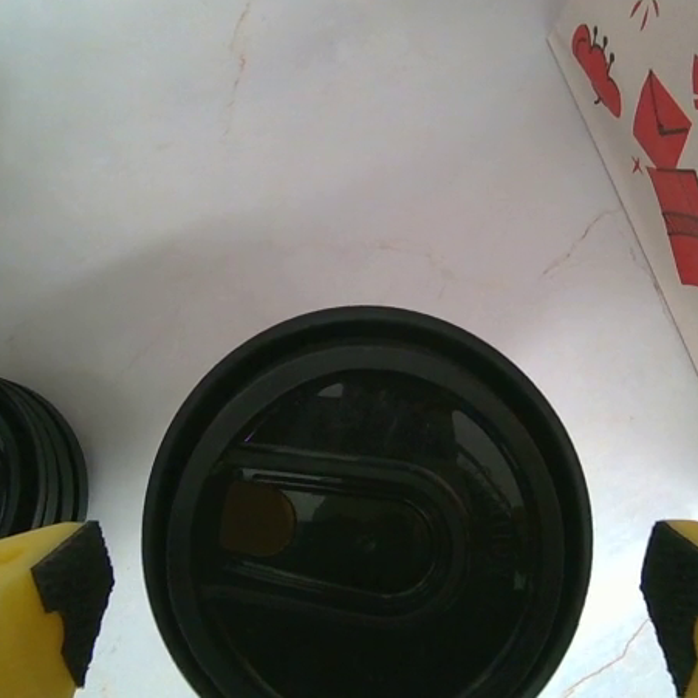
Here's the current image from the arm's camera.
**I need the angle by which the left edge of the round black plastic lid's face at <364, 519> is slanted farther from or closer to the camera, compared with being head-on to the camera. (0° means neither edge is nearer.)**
farther from the camera by 3°

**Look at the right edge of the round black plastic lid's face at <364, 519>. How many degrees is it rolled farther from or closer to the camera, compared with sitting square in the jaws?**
closer to the camera by 2°

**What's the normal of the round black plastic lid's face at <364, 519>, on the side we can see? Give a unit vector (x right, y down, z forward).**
[-0.07, -0.12, -0.99]

